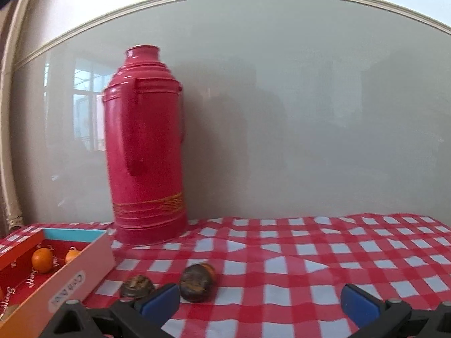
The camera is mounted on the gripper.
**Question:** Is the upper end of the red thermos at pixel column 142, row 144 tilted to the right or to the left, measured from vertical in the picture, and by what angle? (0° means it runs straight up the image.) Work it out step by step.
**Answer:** Ends: upper column 144, row 45; lower column 154, row 243
Result: Left by 3 degrees.

